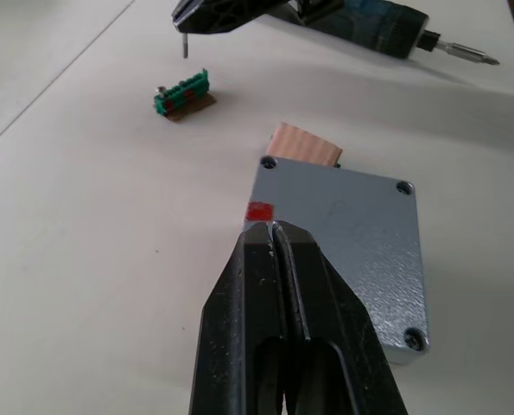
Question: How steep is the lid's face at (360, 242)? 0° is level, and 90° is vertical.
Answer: 2°

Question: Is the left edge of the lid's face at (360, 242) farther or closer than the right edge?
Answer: Closer

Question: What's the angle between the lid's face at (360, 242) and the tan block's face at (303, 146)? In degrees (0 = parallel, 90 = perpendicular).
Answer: 45°

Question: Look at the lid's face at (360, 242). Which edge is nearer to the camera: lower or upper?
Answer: The lower edge

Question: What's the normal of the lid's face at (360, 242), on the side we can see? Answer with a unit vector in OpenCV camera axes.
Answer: [0.10, -0.56, -0.82]

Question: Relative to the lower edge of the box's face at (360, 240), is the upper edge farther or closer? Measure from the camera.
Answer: Farther

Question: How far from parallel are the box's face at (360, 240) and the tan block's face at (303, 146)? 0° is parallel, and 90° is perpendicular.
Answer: 45°

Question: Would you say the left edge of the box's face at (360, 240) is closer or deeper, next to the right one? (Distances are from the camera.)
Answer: Closer

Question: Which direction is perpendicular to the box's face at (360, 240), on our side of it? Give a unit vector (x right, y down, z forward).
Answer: [0.10, -0.56, -0.82]

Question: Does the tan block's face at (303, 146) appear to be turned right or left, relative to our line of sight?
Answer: Left

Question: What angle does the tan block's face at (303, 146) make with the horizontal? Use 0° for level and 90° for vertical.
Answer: 44°

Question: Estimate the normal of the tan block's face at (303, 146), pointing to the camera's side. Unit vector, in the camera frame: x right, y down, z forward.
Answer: [-0.31, 0.07, -0.95]

